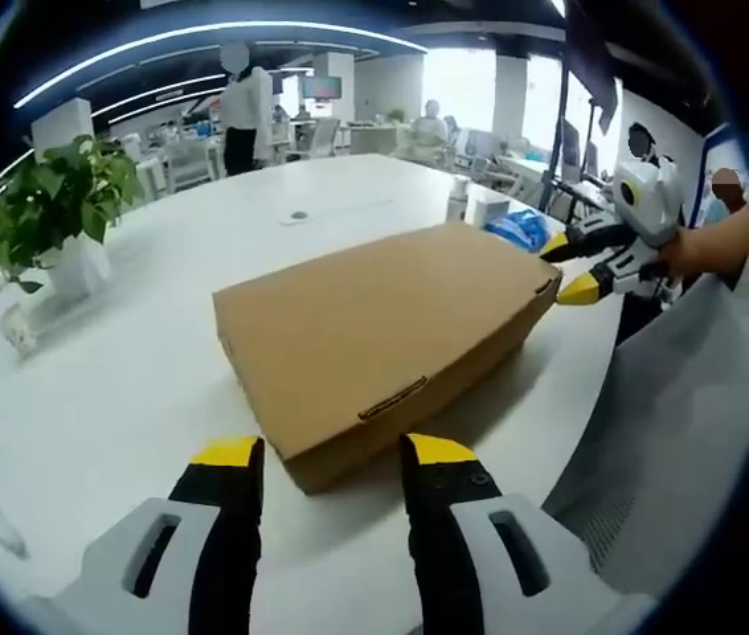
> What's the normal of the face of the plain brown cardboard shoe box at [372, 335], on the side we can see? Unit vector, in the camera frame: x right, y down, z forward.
x=0.07, y=-0.76, z=-0.65
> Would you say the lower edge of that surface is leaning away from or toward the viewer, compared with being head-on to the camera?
Toward
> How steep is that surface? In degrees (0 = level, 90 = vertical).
2 degrees
